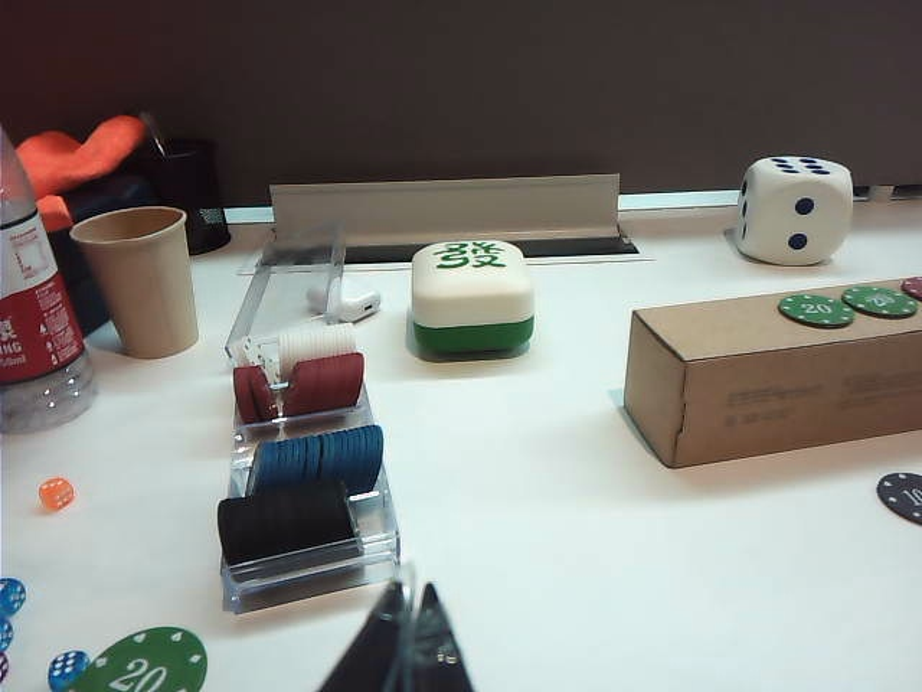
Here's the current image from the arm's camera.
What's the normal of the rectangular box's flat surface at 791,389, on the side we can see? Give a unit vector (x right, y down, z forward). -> x=0.18, y=0.43, z=-0.89
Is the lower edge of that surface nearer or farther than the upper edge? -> farther
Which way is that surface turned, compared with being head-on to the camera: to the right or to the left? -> right
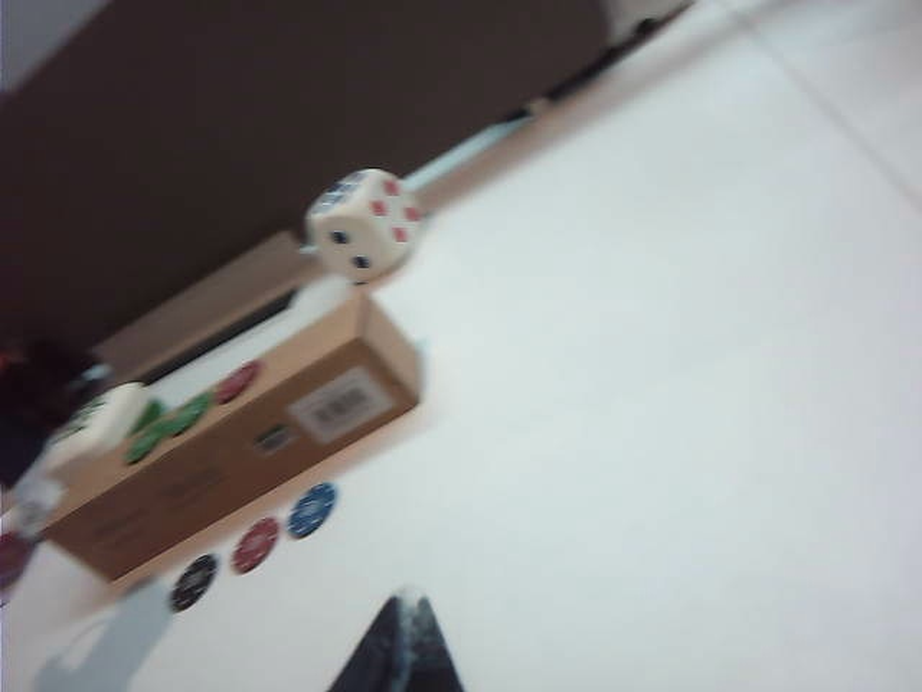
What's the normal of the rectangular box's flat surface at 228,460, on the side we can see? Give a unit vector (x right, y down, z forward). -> x=0.04, y=0.50, z=-0.86
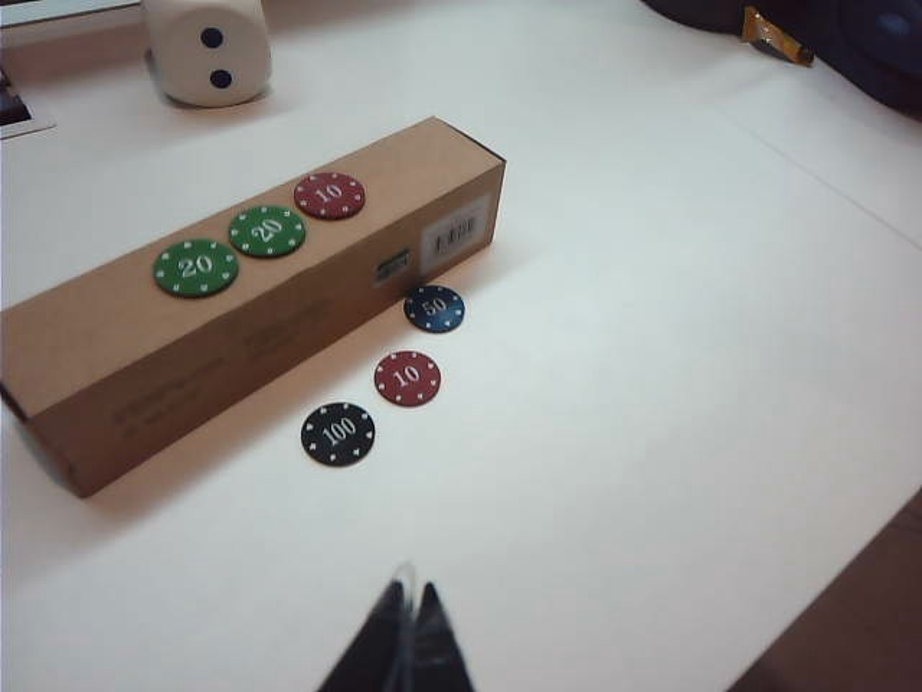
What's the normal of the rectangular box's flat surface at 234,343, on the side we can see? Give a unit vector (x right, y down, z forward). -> x=0.71, y=0.56, z=-0.42
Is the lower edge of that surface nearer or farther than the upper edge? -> farther
